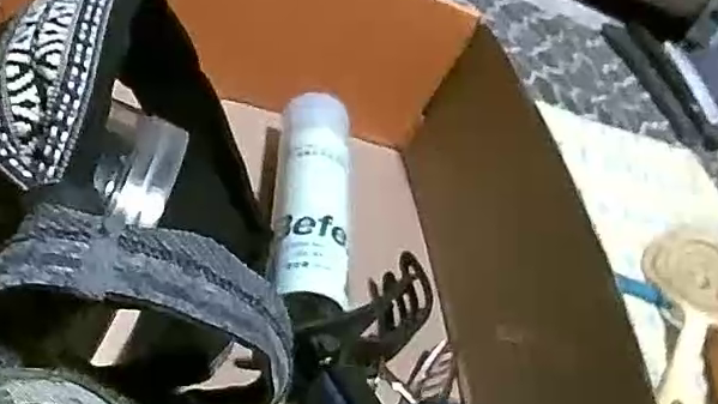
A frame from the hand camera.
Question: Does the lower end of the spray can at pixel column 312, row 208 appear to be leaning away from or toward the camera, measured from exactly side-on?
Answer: toward the camera

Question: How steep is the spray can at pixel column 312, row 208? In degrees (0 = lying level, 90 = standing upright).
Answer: 1°

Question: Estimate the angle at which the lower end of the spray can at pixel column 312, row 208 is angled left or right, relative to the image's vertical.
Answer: 1° left

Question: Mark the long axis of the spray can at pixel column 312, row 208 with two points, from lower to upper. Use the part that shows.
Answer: column 308, row 322 and column 313, row 94

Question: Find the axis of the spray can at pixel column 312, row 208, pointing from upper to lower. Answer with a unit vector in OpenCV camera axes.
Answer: (0.03, 0.70, -0.71)

